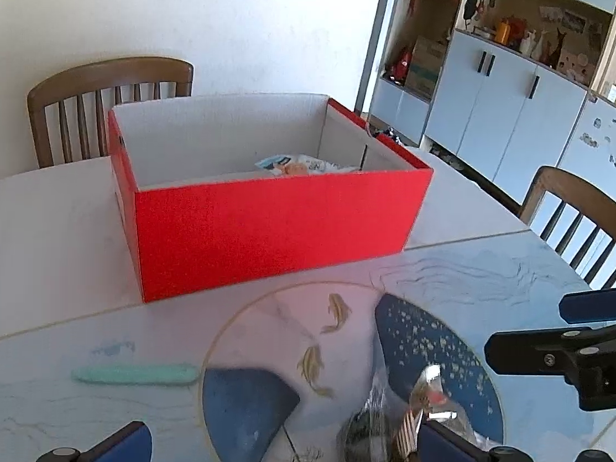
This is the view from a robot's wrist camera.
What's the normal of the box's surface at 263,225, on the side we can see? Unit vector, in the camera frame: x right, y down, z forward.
x=0.44, y=0.61, z=-0.66

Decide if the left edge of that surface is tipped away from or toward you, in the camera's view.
Toward

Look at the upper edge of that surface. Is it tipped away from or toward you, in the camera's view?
Toward

